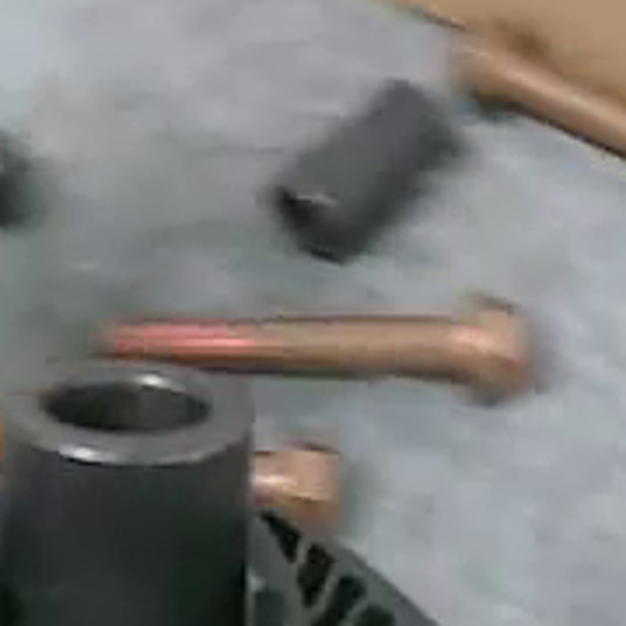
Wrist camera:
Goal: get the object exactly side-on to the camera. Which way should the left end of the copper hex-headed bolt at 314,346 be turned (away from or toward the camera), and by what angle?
Turn it toward the camera by 1°.
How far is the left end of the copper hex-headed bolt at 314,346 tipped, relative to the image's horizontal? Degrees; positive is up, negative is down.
1
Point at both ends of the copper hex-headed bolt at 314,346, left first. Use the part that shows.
99,344 and 533,349
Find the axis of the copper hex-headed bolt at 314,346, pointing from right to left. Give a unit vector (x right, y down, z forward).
x=-1.00, y=-0.01, z=0.02
